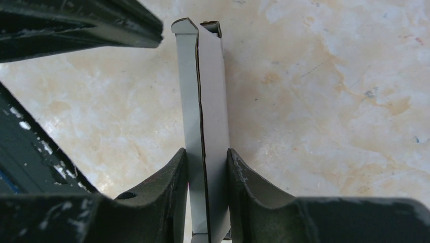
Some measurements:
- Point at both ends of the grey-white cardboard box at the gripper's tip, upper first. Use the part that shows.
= column 196, row 17 and column 215, row 242
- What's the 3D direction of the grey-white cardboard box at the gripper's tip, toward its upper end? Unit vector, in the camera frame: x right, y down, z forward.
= (-0.08, -0.99, -0.13)
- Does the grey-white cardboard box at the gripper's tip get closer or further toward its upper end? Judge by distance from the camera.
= closer
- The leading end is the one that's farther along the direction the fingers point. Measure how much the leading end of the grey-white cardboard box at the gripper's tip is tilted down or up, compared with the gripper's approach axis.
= up by 48 degrees
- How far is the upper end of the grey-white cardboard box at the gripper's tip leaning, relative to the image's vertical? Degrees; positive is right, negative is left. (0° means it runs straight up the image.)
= -5
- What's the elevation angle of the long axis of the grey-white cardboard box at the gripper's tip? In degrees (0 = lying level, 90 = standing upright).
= 0 degrees
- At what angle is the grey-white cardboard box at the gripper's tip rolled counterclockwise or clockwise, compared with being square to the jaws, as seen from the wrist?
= counterclockwise by 6 degrees
